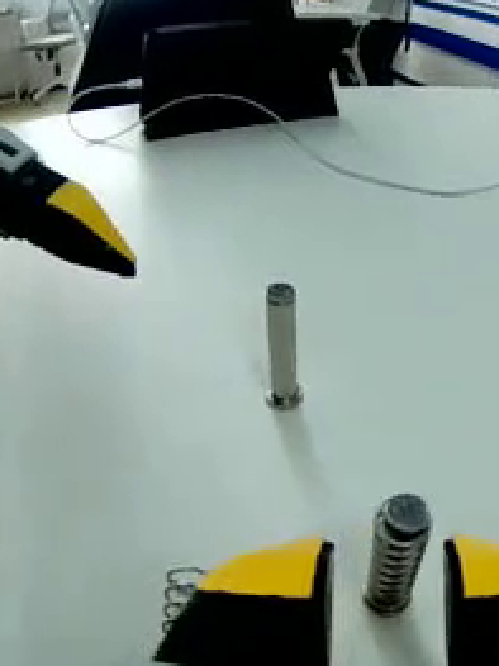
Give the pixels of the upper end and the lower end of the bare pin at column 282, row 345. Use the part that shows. column 280, row 282 and column 285, row 409
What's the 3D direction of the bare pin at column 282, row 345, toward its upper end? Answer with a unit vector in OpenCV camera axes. x=-0.06, y=-0.77, z=-0.63
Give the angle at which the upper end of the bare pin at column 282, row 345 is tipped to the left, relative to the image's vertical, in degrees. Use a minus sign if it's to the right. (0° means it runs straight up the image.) 2
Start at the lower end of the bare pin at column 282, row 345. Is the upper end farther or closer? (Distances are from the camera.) closer
